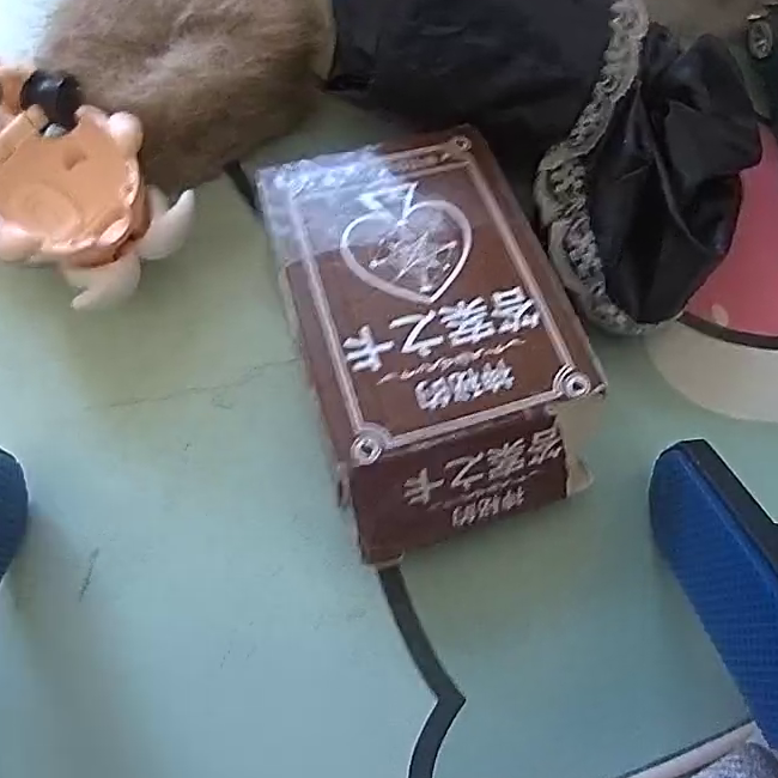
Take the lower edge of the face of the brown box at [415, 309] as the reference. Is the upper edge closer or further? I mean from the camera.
Further
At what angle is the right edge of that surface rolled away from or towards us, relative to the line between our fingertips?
Towards by 3 degrees
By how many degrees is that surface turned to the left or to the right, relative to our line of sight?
Right by 3 degrees
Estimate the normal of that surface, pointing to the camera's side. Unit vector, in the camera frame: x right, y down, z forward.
x=0.01, y=-0.41, z=-0.91
